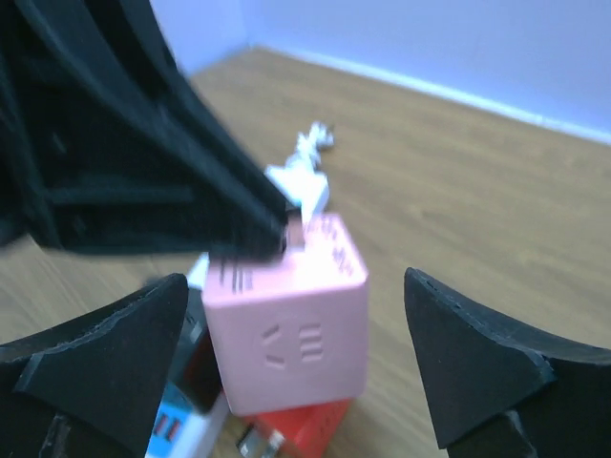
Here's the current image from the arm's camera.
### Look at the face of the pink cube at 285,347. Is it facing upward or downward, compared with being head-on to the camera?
downward

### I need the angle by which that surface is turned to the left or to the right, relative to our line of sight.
8 degrees to the right

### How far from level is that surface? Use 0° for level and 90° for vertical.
74 degrees

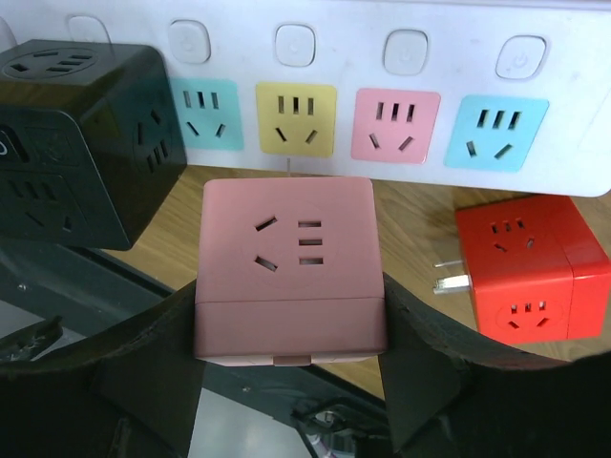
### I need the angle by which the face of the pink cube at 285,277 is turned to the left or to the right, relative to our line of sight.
3 degrees to the left

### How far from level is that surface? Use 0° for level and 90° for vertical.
68 degrees

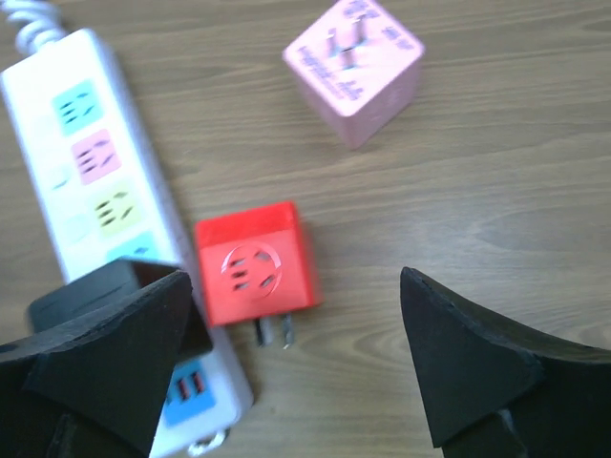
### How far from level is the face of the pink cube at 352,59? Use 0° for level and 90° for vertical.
4 degrees

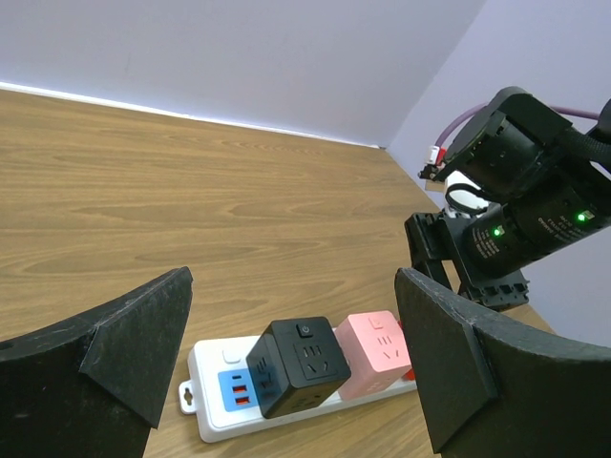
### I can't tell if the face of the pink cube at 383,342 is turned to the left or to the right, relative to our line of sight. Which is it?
to the right

